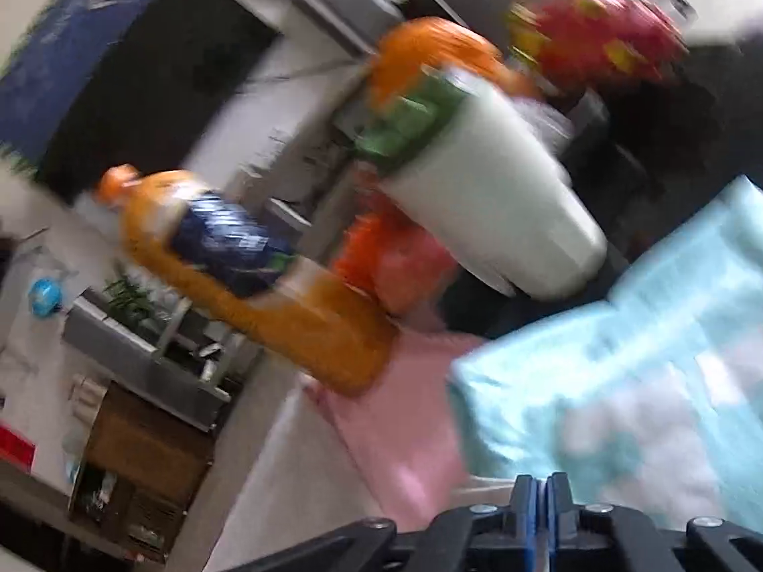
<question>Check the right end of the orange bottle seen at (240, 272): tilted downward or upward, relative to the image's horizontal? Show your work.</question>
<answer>Ends: right (384, 366); left (105, 174)
Result: down</answer>
